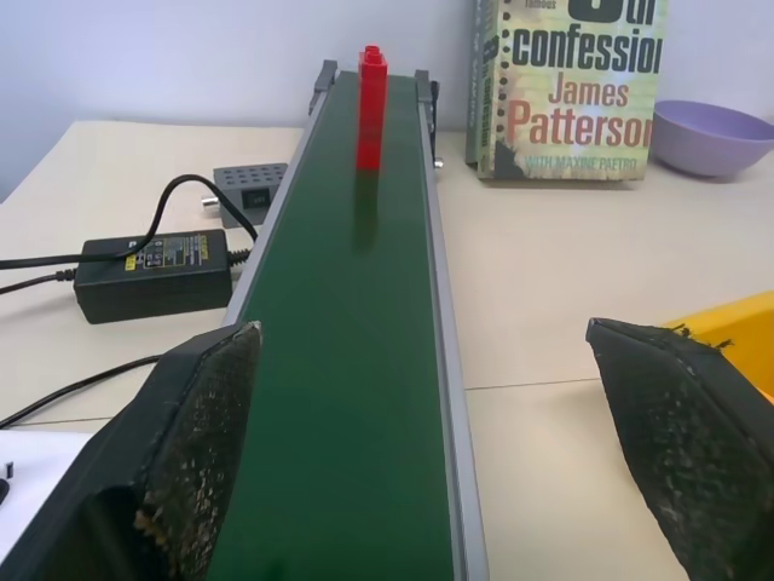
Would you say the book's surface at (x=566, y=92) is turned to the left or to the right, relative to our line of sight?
Right

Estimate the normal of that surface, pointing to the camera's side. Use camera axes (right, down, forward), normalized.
[0.14, 0.25, -0.96]

